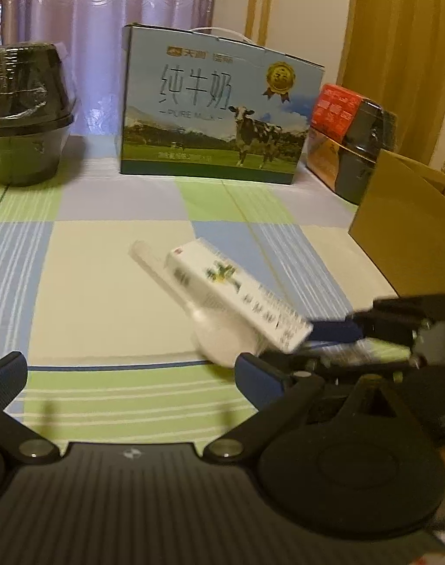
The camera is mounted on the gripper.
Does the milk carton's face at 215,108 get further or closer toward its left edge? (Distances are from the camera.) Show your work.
Normal (right, down, forward): [0.32, 0.69, -0.65]
Result: closer
